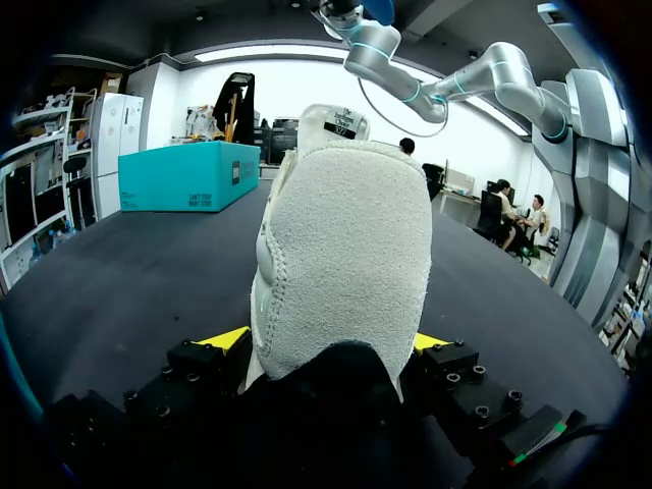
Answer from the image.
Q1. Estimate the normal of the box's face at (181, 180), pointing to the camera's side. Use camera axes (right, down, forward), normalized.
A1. (0.08, 0.42, -0.91)

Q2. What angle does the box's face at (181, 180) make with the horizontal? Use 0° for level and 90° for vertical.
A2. 89 degrees

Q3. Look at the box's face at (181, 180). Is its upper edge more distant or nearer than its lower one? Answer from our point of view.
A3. nearer

